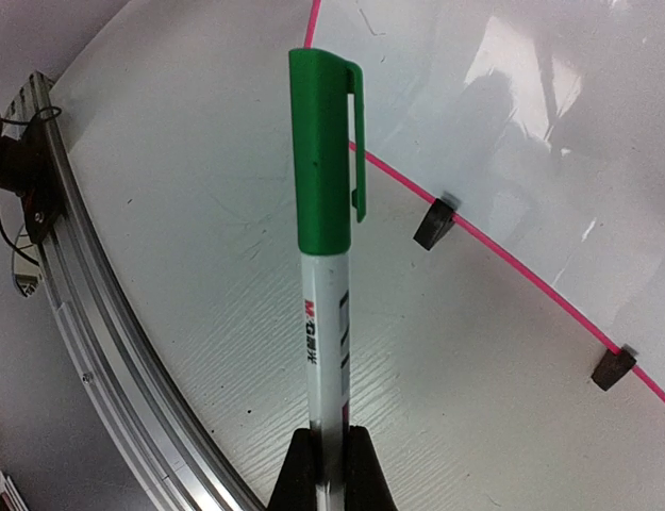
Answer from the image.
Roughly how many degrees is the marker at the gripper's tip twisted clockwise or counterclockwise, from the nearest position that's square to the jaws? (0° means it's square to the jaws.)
0 degrees
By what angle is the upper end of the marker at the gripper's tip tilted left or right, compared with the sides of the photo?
Left by 1 degree
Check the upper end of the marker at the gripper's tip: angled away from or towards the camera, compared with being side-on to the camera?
Towards the camera
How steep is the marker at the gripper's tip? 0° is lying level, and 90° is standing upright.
22 degrees
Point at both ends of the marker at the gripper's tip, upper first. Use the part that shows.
[322, 48] and [330, 510]
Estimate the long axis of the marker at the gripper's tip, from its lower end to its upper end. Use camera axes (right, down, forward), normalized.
[-0.01, -0.98, -0.22]
